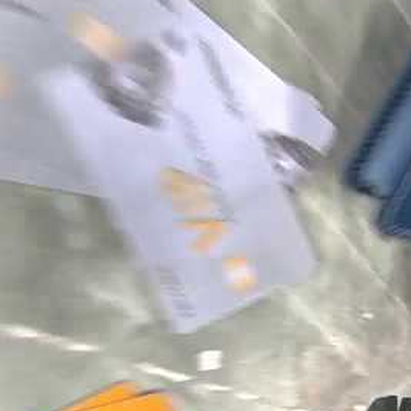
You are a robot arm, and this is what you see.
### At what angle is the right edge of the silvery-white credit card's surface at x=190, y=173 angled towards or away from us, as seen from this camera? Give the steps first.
Normal (right, down, forward): [0.18, 0.00, -0.98]
Result: 9° away.

